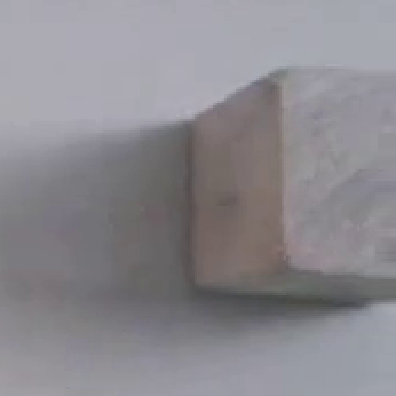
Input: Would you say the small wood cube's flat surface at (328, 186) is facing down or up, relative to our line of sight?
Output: Up.
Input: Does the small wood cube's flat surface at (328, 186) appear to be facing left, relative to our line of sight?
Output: Nope.
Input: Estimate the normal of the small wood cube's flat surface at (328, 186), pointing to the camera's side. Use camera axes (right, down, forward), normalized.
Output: (0.33, -0.17, -0.93)
